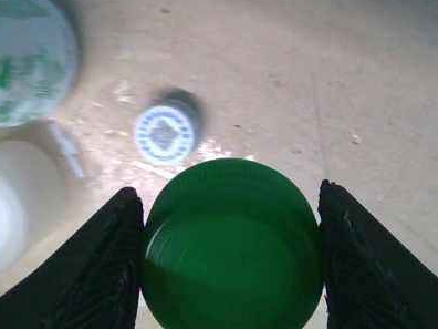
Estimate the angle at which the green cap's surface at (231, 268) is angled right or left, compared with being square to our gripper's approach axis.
0°.
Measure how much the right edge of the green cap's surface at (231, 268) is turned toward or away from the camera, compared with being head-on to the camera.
0°.
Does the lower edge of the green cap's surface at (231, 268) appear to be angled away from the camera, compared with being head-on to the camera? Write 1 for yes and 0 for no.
1
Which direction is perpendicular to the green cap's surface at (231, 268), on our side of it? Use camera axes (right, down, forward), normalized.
[-0.03, 0.30, -0.95]
